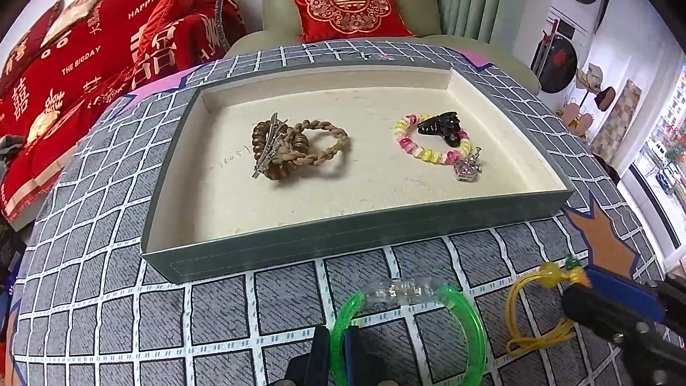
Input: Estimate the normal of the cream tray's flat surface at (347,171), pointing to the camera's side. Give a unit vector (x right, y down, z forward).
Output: x=0.03, y=-0.69, z=-0.72
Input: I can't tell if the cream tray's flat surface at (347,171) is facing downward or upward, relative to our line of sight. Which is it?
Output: up
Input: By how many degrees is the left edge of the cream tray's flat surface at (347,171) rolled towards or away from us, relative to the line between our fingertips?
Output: 0 degrees
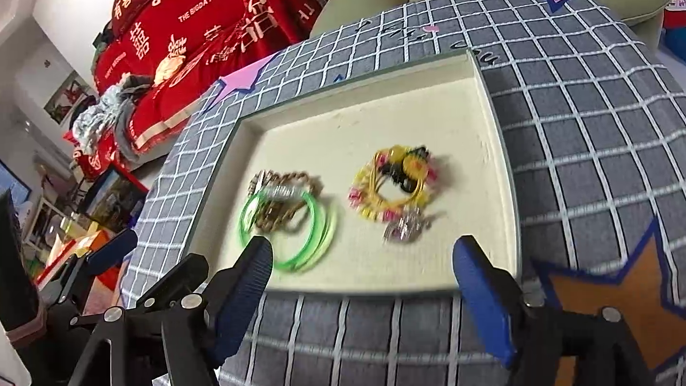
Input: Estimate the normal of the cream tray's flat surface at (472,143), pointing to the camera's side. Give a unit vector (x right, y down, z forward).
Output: x=-0.44, y=-0.51, z=-0.74
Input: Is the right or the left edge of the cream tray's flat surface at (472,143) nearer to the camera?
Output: right
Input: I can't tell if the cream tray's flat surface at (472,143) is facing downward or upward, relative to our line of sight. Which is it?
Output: up
